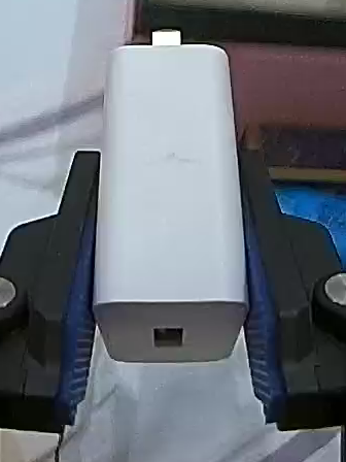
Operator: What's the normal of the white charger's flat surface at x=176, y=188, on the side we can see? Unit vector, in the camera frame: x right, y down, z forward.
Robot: x=0.00, y=-0.42, z=-0.91
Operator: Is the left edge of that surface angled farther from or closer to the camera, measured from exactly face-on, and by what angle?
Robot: Closer to the camera by 1°
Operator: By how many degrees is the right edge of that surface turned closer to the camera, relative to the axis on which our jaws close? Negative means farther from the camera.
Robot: 2
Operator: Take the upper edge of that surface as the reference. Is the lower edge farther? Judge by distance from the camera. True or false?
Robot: False
